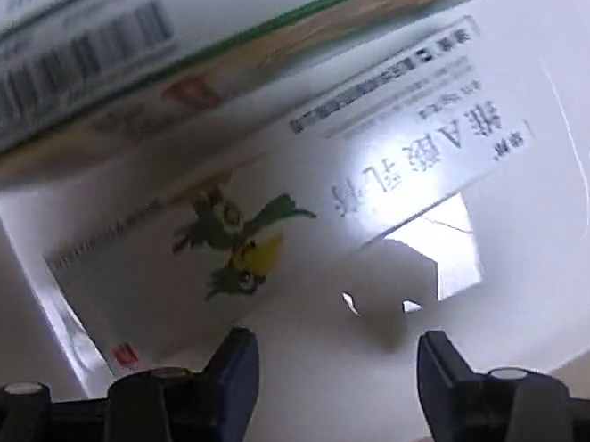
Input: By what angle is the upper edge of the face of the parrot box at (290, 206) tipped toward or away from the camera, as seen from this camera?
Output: toward the camera by 5°
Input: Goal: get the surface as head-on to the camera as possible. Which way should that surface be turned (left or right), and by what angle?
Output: turn it left by 3°
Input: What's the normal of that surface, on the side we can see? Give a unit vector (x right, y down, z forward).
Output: [0.05, 0.11, -0.99]
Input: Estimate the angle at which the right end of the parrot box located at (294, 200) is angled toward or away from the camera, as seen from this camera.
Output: 0°
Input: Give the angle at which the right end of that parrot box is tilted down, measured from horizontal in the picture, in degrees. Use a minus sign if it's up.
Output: -31
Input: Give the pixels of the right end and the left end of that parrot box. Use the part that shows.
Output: (507, 72) and (81, 327)
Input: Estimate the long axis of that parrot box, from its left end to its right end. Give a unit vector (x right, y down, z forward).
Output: [0.86, -0.51, -0.01]
